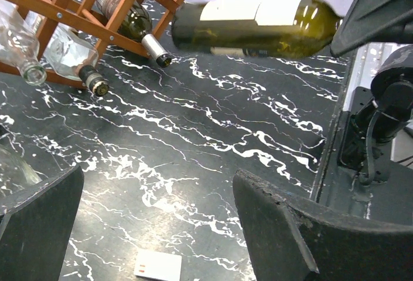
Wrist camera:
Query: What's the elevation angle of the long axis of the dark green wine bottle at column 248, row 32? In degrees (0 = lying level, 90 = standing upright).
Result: 16 deg.
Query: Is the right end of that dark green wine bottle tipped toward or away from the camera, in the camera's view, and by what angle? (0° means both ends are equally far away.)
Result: Toward the camera by 21 deg.
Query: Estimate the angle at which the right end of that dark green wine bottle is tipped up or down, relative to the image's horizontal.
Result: Down by 2 deg.
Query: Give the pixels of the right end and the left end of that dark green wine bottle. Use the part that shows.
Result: column 337, row 36 and column 171, row 29
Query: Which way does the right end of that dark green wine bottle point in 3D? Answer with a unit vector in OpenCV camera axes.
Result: [0.88, 0.26, -0.39]
